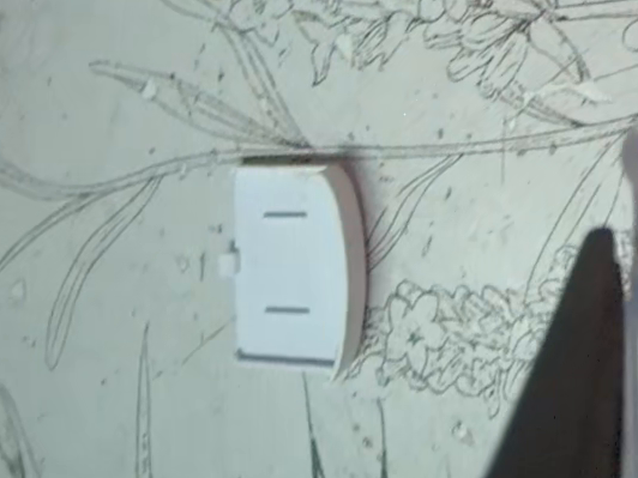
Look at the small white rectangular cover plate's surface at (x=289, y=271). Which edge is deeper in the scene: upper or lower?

The lower edge.

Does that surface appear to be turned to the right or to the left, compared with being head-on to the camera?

To the left.

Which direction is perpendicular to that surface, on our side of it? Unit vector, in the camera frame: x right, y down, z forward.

x=-0.65, y=0.29, z=-0.70

